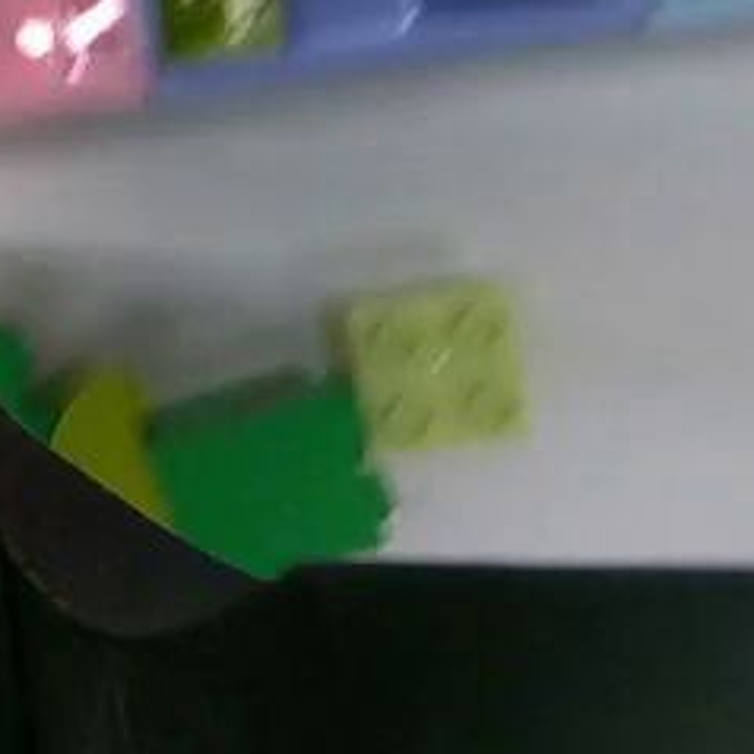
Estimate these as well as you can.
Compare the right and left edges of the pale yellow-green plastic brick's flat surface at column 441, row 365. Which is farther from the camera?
the right edge
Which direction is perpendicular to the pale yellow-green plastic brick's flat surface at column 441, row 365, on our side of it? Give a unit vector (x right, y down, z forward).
(0.32, 0.13, -0.94)
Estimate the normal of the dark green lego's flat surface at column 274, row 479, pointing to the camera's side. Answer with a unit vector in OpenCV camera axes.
(0.35, 0.15, -0.92)
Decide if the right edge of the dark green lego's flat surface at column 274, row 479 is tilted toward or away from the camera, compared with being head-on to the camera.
away
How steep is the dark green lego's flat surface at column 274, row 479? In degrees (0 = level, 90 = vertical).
2°
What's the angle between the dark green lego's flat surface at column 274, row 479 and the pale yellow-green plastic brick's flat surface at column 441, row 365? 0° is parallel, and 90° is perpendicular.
2°
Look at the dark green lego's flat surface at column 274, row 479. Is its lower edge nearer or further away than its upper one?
further away
